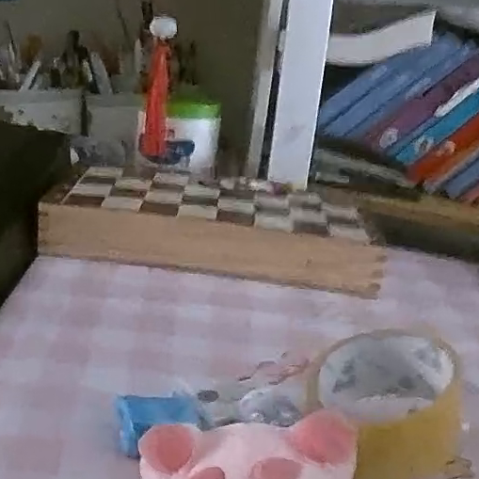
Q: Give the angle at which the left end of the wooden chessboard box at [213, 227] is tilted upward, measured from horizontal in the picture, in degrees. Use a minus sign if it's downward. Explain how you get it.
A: Ends: left [39, 206]; right [386, 255]
Result: 8
